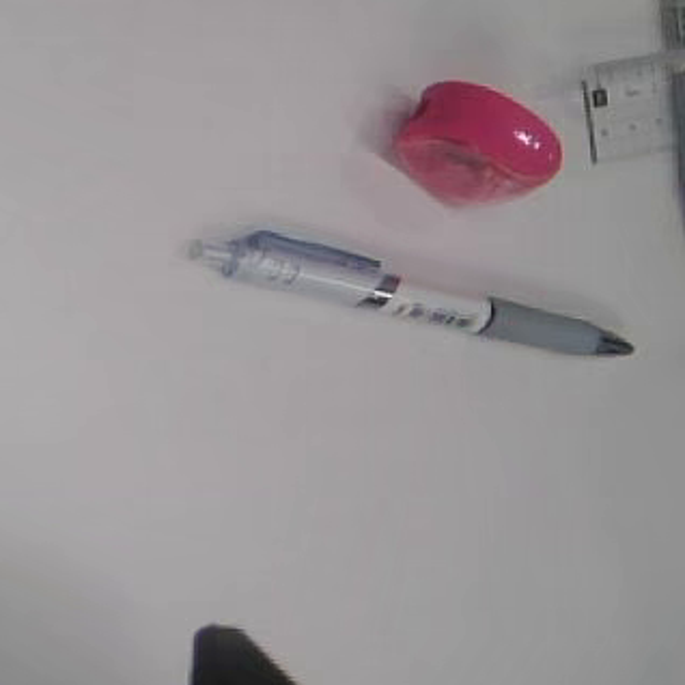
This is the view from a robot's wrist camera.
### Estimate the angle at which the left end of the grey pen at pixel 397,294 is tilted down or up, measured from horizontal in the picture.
15 degrees up

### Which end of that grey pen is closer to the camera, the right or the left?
Left

